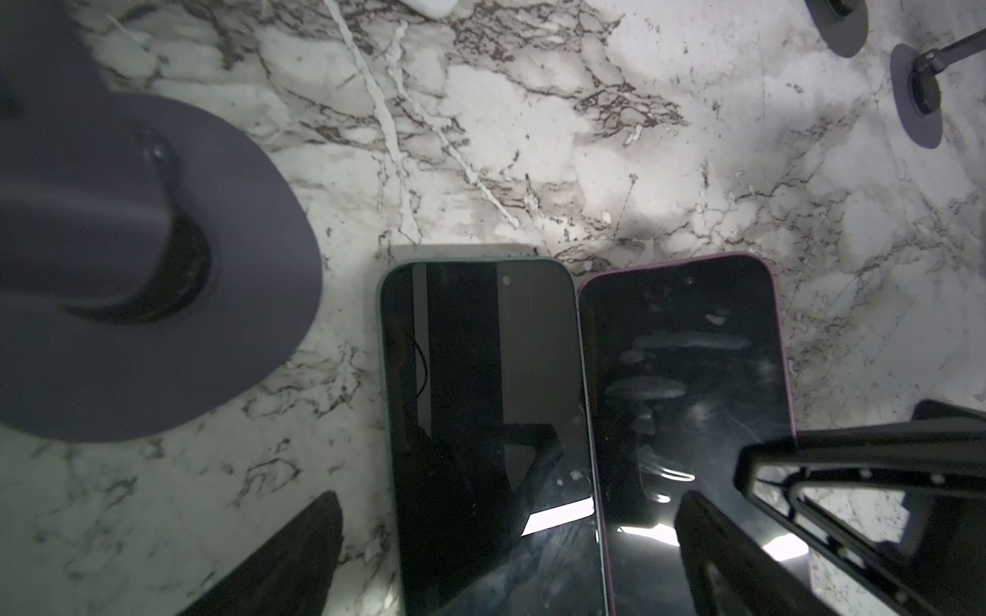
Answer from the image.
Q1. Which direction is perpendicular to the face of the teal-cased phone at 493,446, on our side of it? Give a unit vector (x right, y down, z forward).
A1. (0.35, -0.09, -0.93)

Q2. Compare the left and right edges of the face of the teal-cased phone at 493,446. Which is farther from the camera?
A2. the right edge

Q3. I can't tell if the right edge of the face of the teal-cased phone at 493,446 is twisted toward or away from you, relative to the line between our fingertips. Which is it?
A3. away from me

